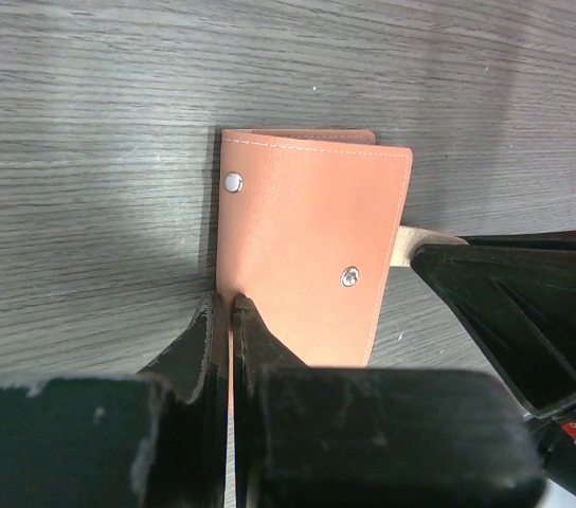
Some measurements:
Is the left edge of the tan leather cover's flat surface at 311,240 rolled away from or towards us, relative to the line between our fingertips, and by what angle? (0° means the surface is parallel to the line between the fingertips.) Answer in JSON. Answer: {"direction": "towards", "degrees": 26}
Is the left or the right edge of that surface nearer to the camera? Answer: left
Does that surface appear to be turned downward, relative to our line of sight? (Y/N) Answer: Y
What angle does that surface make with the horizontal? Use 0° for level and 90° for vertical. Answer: 4°
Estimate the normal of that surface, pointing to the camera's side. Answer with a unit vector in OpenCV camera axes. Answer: x=0.54, y=0.32, z=-0.78
